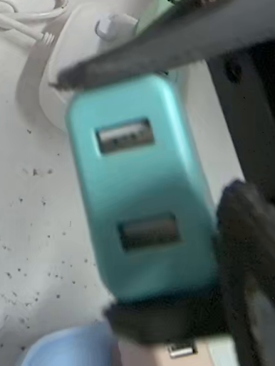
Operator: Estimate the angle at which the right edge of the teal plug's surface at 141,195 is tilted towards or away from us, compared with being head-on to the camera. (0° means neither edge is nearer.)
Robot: 4 deg towards.
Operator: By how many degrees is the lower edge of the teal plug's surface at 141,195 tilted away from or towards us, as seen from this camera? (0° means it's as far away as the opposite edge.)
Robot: 9 deg away.
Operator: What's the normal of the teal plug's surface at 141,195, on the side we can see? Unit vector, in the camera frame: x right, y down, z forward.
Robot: (-0.08, 0.13, -0.99)
